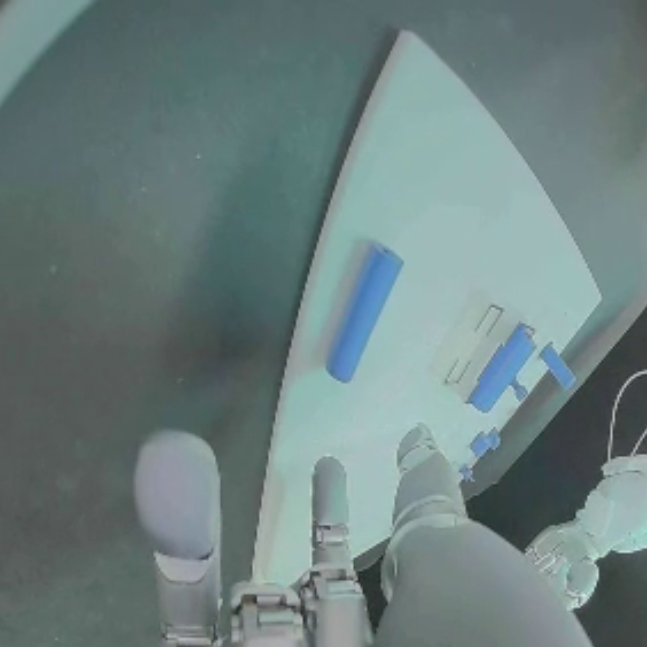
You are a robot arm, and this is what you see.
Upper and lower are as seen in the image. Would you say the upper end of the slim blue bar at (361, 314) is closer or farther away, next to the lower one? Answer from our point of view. Closer.
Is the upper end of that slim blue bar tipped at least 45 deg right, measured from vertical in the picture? Nope.
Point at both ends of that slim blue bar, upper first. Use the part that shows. (388, 249) and (336, 379)
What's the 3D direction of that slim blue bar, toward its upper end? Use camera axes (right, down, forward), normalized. x=0.35, y=-0.88, z=-0.33
